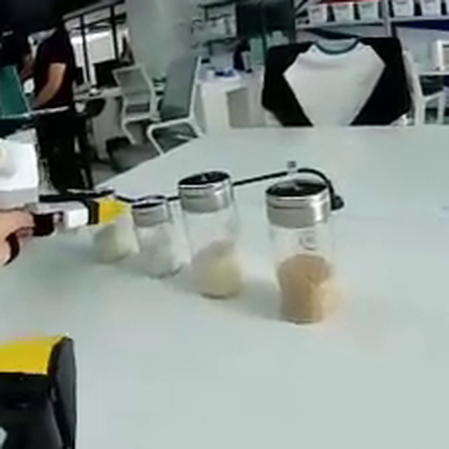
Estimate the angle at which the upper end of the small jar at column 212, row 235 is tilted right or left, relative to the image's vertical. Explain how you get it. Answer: Ends: upper column 204, row 173; lower column 222, row 297
Result: left by 9 deg
